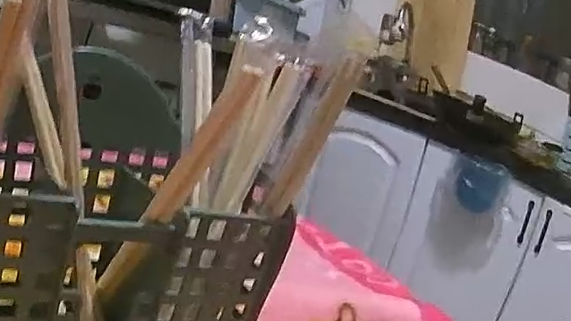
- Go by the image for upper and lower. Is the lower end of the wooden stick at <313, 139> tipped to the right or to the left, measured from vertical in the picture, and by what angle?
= 29 degrees left
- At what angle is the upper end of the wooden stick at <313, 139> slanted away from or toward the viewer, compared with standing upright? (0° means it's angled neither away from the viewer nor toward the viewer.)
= 7 degrees toward
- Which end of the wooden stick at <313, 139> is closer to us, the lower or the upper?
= Upper
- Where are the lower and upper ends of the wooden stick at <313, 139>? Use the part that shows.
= <267, 216> and <354, 60>
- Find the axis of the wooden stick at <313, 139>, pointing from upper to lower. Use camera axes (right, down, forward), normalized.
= [-0.50, 0.82, 0.28]
